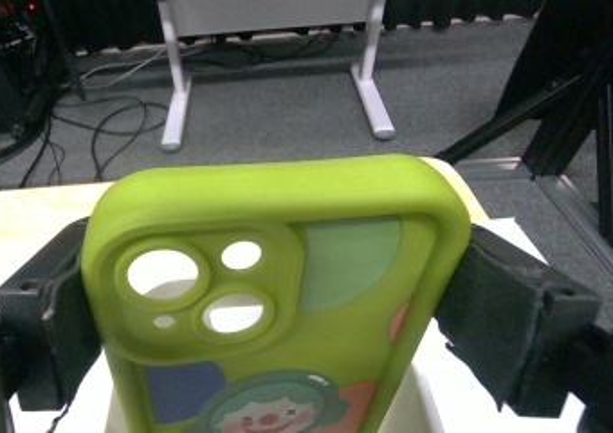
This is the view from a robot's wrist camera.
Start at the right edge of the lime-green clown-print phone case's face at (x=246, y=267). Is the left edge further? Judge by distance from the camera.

nope

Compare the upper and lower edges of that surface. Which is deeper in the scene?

the lower edge

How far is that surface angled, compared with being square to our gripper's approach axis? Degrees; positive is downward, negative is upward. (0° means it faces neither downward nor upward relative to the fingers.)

14

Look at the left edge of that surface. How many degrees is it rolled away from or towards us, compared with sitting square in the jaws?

towards us by 6°

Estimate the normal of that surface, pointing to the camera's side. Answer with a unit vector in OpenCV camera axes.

x=0.27, y=0.53, z=-0.80

